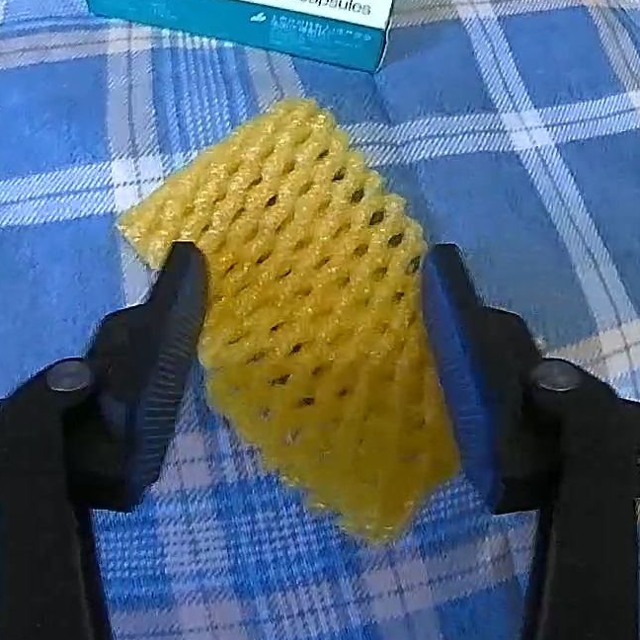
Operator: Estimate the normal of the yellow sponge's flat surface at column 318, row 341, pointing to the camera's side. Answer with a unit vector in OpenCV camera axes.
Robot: (-0.02, -0.19, -0.98)
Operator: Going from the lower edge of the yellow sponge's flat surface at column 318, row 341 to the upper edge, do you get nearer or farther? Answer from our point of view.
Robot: farther
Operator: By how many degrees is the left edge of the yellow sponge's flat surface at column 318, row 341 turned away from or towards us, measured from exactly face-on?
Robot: away from us by 2 deg
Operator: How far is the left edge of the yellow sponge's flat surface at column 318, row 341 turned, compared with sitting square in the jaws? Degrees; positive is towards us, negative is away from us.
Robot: -2
